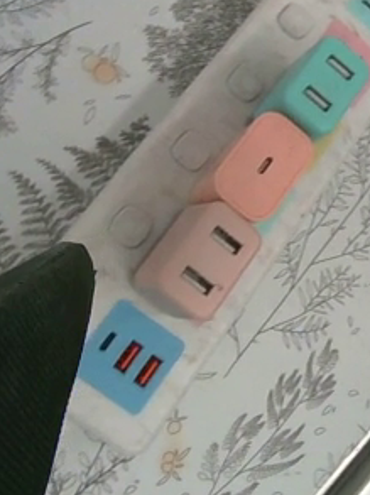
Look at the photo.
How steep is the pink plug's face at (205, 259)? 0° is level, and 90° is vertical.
4°
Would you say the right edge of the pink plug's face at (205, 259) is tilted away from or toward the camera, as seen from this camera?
away
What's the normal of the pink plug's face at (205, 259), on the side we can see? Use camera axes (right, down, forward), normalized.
(0.27, -0.03, -0.96)
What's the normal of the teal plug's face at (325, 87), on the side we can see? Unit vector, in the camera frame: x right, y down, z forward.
(0.24, -0.08, -0.97)
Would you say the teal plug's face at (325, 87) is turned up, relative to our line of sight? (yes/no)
yes
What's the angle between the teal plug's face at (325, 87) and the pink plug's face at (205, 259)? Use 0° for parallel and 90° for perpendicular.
4°
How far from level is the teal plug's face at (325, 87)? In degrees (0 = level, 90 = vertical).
1°
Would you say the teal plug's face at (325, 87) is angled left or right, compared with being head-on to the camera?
right
